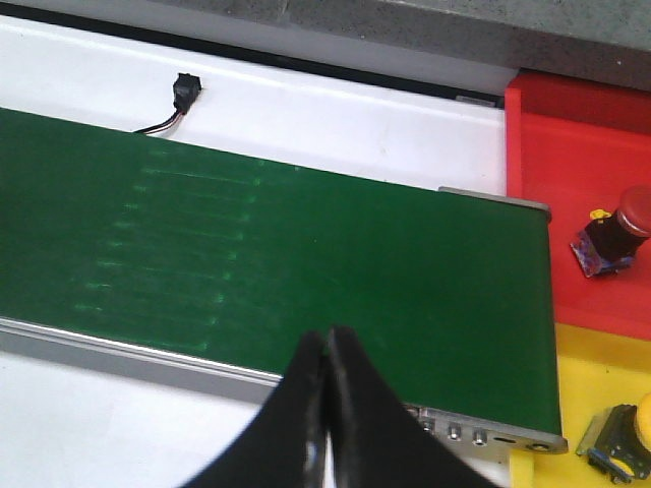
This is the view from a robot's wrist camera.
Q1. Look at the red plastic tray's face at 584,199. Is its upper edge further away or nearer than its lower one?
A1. Further away.

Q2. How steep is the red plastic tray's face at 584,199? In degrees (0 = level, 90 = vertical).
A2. 1°.

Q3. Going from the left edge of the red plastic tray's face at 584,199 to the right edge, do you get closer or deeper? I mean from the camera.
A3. Deeper.

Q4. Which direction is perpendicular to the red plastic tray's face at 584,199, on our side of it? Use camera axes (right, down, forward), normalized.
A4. [0.07, -0.51, -0.86]

